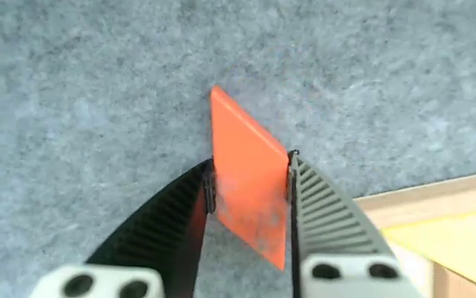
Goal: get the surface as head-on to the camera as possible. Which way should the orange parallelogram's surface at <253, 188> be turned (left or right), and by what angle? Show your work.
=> Normal (right, down, forward): [-0.15, 0.52, -0.84]
Result: Turn it 8 degrees right
